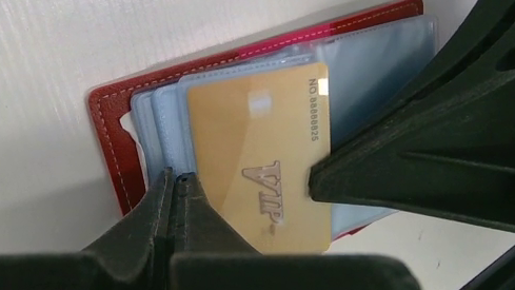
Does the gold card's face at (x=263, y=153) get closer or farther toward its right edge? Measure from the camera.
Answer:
farther
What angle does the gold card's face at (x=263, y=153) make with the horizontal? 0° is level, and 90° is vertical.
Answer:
10°
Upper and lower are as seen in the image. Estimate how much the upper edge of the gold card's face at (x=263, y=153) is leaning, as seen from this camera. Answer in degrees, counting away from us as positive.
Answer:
-19
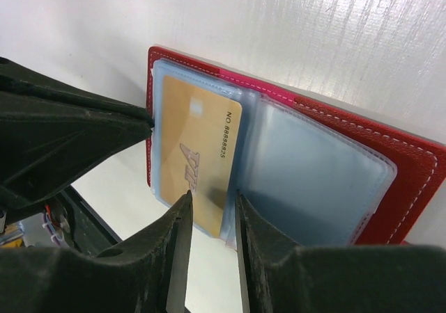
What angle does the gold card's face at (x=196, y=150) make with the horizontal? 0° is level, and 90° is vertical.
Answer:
1°
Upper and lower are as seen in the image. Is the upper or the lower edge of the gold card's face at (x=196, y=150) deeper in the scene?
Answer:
lower
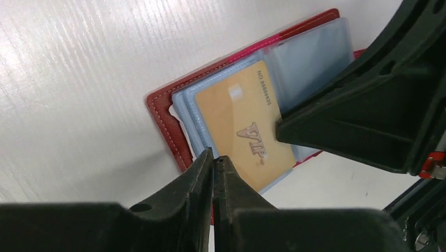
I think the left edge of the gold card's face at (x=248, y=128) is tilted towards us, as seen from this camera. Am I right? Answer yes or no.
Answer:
yes
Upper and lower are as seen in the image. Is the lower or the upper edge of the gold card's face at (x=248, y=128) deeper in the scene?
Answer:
lower
